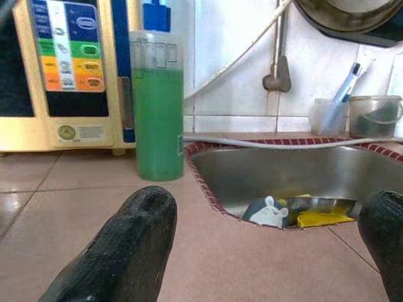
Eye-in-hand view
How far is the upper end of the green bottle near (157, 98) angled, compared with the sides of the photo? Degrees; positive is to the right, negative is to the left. -2
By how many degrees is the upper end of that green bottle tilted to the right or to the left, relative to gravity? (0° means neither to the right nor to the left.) 1° left
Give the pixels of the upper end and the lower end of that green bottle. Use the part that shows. (153, 3) and (160, 180)
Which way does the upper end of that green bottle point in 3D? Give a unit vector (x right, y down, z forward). [0.01, -0.97, -0.26]
